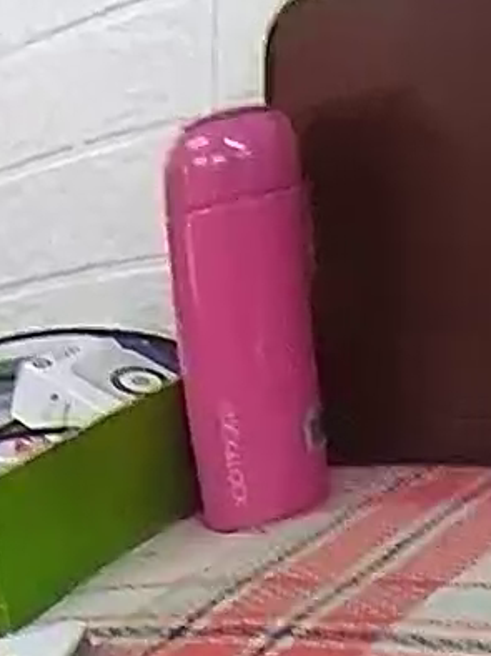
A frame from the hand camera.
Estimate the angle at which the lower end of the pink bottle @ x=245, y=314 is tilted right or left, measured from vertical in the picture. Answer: right by 4 degrees
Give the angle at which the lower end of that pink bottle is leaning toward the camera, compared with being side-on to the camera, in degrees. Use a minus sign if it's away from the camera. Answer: -4
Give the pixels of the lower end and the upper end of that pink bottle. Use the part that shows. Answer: x=267, y=522 and x=237, y=108
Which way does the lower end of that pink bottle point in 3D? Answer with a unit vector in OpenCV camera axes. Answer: [0.15, 0.98, 0.08]
